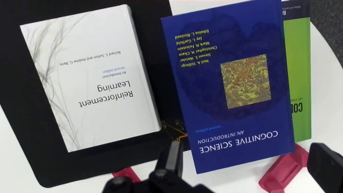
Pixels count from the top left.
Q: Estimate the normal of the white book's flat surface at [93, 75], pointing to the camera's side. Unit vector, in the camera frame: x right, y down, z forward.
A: (0.01, 0.13, -0.99)
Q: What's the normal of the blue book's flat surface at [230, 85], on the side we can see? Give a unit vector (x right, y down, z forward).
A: (-0.01, 0.14, -0.99)
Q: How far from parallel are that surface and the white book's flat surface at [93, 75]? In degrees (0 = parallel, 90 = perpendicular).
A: 2°.
